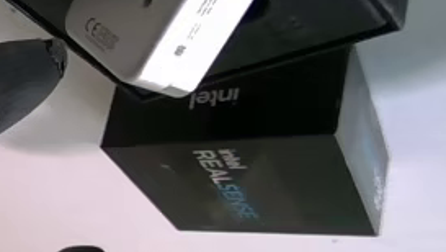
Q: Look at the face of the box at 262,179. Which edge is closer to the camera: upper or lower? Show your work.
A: Normal (right, down, forward): [-0.14, 0.85, -0.50]
Result: upper
